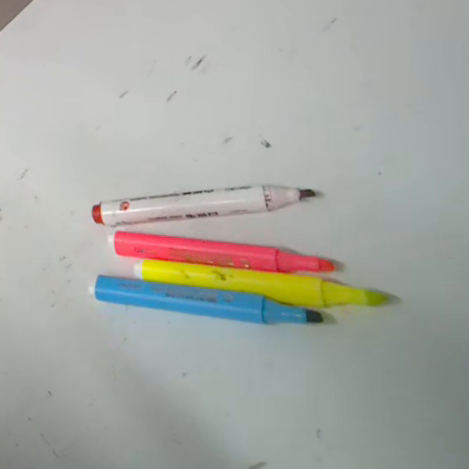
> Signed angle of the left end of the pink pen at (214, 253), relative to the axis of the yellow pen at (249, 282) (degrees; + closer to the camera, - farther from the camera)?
-2
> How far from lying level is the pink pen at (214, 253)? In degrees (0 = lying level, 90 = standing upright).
2°
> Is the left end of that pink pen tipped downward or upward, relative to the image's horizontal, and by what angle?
6° up
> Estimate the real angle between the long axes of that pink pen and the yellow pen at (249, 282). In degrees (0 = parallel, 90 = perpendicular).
2°
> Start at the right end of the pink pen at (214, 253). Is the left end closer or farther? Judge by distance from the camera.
Farther
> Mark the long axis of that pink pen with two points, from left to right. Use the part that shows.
(111, 242) and (334, 267)
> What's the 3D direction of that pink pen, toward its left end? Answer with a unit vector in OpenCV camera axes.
[-0.98, -0.04, 0.19]
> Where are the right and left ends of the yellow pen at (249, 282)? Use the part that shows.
(385, 301) and (136, 267)
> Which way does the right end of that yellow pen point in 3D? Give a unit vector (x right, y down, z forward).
[0.99, 0.04, -0.17]
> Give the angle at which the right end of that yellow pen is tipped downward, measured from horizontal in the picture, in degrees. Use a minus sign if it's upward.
8
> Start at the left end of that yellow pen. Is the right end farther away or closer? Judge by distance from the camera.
Closer
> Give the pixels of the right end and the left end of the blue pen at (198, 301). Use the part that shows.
(322, 317) and (92, 287)
